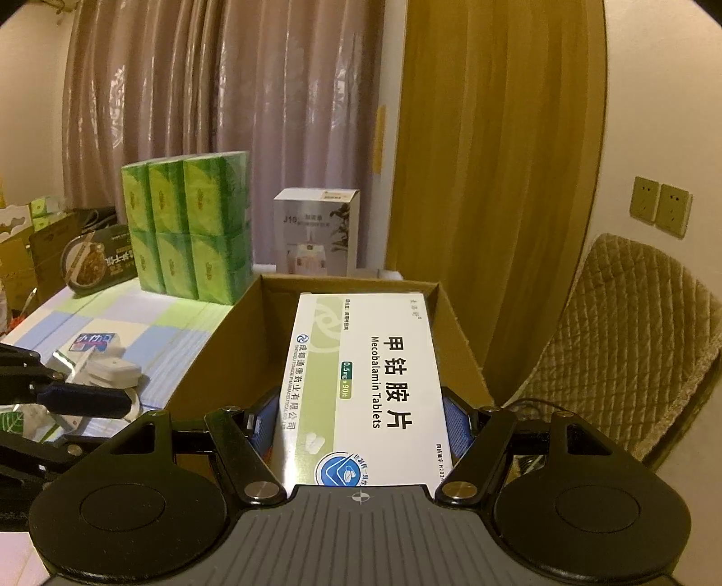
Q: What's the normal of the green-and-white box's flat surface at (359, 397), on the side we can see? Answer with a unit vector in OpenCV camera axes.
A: x=-0.02, y=-0.77, z=-0.64
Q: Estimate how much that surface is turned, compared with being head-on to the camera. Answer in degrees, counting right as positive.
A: -2
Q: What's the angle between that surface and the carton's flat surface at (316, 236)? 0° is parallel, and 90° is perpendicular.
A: 75 deg.
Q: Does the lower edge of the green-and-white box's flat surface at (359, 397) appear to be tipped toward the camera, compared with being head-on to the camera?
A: Yes.
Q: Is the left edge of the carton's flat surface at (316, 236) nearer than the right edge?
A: No.
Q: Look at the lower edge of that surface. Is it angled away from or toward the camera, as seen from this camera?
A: Away.
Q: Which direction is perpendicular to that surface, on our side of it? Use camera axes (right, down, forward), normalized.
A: x=-0.13, y=0.41, z=-0.90
